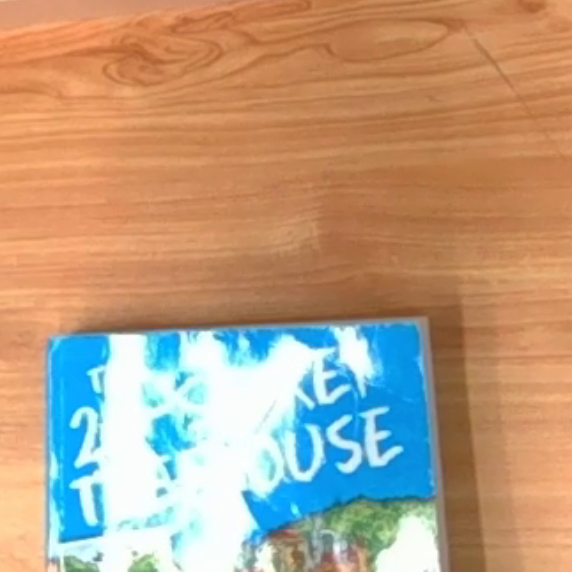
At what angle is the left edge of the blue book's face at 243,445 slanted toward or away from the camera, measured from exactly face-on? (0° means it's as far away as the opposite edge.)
16 degrees away

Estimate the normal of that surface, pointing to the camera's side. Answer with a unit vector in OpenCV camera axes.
[-0.25, 0.02, -0.97]

